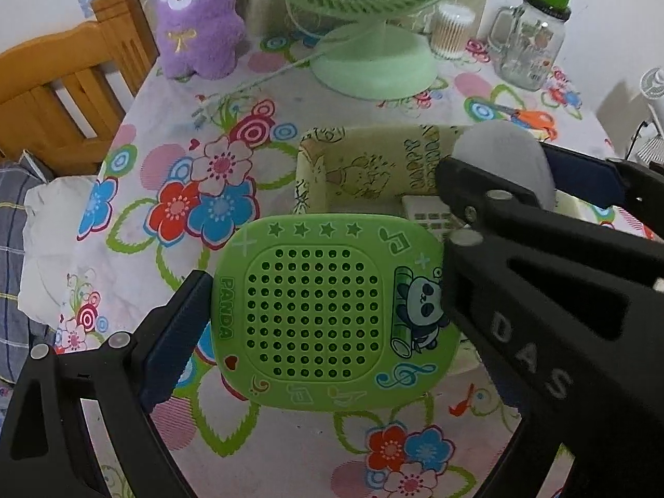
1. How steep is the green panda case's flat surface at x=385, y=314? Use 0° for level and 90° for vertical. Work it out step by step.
Normal (right, down, forward): x=-0.01, y=-0.18, z=-0.98
Up: x=-0.02, y=-0.38, z=-0.92
Result: 12°
